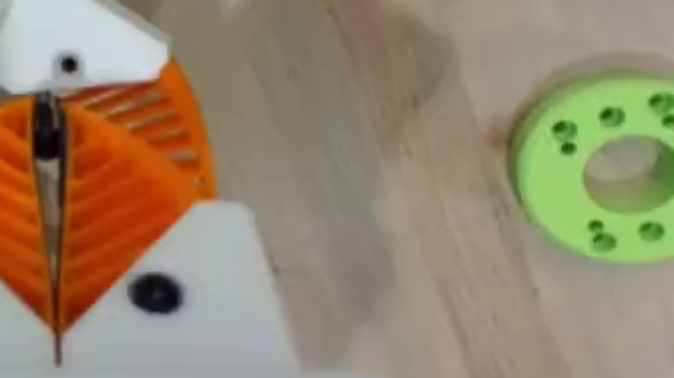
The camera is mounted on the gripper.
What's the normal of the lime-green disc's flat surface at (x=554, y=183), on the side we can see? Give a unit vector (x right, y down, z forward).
[0.05, 0.33, -0.94]

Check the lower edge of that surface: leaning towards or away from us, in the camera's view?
away

